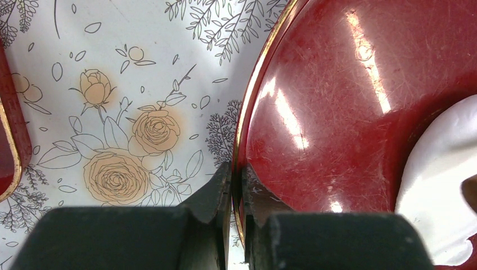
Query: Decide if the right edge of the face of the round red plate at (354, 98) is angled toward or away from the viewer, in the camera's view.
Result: Away
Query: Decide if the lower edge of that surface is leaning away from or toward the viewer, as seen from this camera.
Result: Away
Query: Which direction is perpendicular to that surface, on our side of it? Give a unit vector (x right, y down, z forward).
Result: [0.10, 0.31, -0.94]
